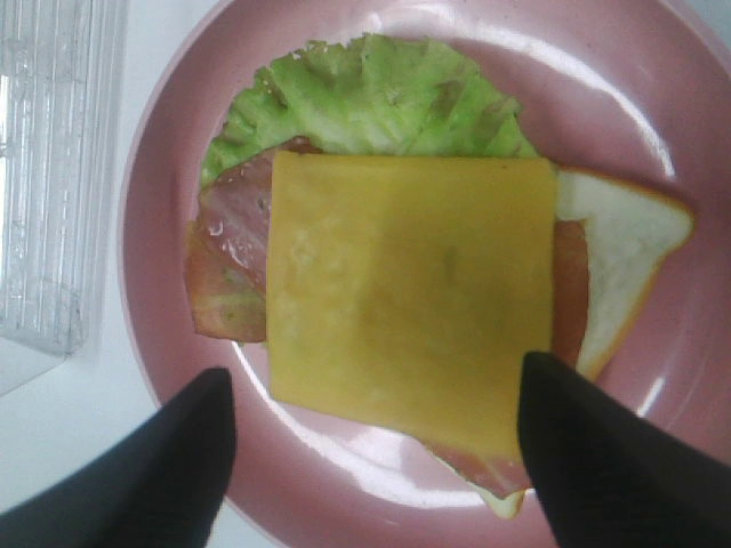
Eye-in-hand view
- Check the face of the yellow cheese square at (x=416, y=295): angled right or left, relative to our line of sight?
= left
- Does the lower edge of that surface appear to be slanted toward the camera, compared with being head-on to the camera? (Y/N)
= N
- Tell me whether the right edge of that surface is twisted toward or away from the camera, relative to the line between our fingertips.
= toward the camera
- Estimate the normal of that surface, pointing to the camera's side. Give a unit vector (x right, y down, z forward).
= x=-0.38, y=0.11, z=-0.92
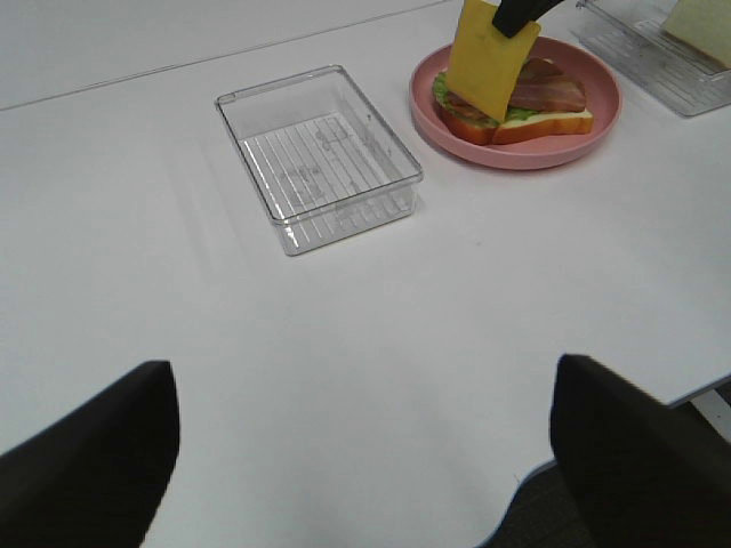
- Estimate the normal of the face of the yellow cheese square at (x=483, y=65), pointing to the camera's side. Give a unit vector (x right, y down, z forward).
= x=-0.72, y=0.53, z=-0.44
